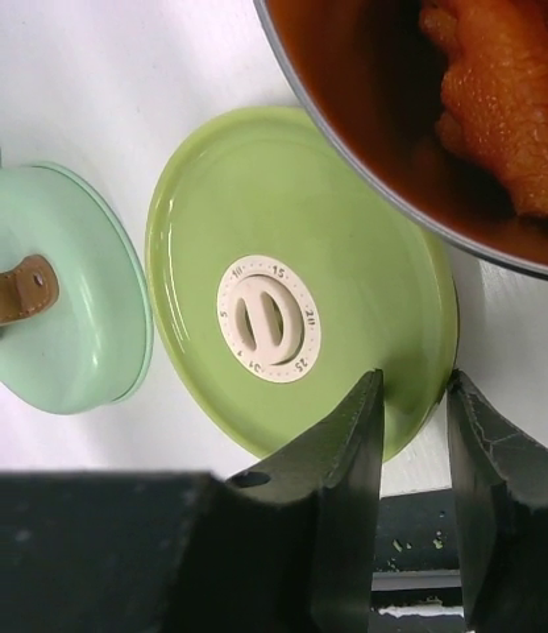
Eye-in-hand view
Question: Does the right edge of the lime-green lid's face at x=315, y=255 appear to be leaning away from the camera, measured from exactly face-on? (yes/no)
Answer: No.

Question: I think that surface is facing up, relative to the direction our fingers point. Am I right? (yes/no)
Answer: Yes.

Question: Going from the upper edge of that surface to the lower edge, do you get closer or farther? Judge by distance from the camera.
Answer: Farther.

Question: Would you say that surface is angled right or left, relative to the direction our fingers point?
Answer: Left.

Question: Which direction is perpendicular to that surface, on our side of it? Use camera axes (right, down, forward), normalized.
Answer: [-0.64, 0.30, -0.71]

